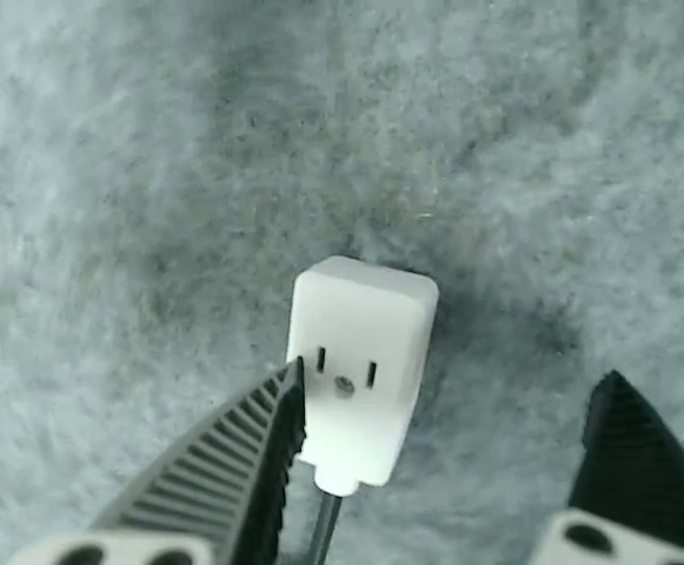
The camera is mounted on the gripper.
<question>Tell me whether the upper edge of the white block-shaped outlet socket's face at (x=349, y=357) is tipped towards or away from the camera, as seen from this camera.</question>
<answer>towards the camera</answer>
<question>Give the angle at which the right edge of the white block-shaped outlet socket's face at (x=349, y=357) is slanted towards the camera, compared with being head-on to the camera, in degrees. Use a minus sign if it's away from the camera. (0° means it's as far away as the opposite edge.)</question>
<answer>15</answer>
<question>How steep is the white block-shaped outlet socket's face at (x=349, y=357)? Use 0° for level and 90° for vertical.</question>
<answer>2 degrees</answer>
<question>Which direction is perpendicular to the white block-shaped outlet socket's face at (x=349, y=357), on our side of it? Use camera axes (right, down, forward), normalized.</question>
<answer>(-0.26, 0.22, -0.94)</answer>
